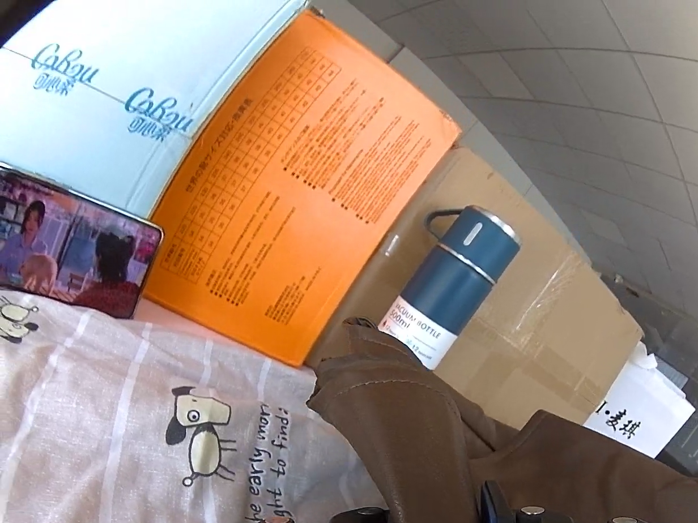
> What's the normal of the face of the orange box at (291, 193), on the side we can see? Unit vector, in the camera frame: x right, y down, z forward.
[0.26, 0.16, -0.95]
